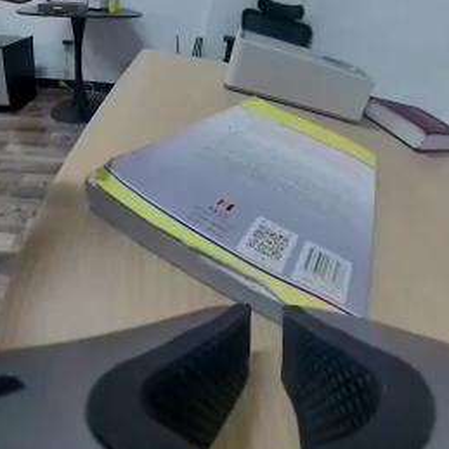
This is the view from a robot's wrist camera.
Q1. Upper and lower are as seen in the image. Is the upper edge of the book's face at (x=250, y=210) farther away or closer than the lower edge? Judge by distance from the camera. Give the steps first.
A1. Normal (right, down, forward): x=0.15, y=-0.69, z=-0.71
Result: Farther away.

